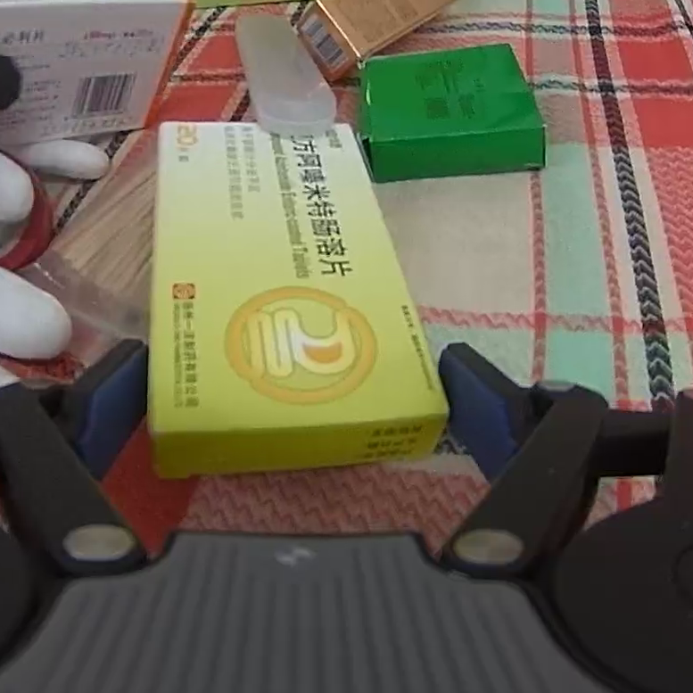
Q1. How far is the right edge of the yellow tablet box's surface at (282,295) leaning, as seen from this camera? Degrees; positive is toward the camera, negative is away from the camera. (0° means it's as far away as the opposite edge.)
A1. -6

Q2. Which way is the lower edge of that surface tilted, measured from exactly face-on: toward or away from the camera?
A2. toward

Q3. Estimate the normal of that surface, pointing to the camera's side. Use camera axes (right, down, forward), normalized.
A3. x=0.14, y=-0.64, z=-0.76

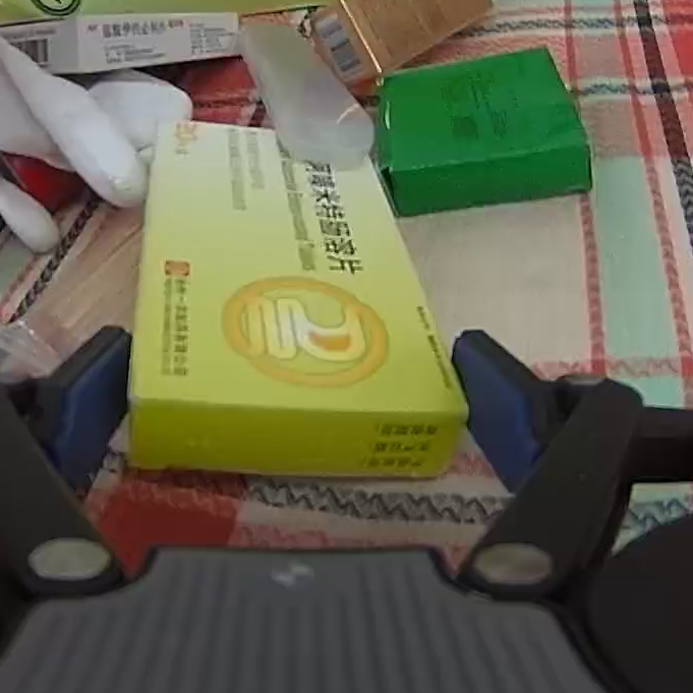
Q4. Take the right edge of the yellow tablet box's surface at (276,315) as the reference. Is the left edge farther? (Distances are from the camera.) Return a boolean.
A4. false

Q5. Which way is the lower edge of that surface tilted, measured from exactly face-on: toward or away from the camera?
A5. toward

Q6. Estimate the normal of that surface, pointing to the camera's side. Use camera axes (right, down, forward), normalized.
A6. x=0.20, y=-0.72, z=-0.66

